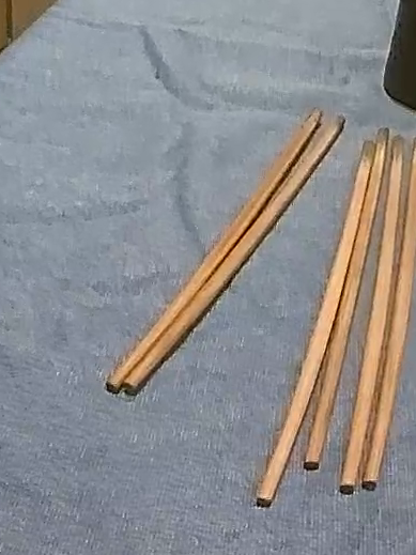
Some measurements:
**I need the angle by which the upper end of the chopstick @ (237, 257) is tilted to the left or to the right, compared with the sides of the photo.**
38° to the right.

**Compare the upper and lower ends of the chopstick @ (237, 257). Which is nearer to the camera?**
The lower end.

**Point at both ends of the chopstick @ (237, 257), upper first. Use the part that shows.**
(339, 116) and (126, 388)

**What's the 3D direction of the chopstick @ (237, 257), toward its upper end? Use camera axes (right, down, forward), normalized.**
(0.46, -0.59, 0.66)

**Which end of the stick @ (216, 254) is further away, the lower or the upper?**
The upper end.

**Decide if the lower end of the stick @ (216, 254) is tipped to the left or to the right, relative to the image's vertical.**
To the left.

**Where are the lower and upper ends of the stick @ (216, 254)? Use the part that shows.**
(105, 389) and (319, 111)

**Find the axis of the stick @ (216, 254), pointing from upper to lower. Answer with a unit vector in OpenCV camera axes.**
(-0.43, 0.60, -0.67)

